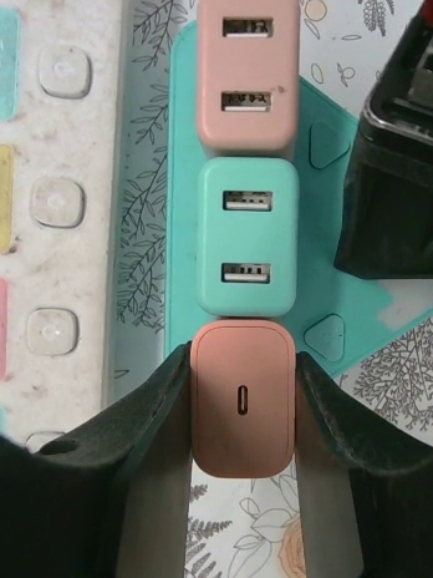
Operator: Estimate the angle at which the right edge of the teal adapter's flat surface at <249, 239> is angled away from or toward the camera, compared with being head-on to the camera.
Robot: Toward by 1 degree
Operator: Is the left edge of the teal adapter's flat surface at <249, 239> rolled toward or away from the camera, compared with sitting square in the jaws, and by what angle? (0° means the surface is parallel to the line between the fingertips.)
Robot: 0 degrees
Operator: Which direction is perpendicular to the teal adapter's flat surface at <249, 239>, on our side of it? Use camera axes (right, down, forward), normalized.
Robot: [-0.08, 0.05, -1.00]
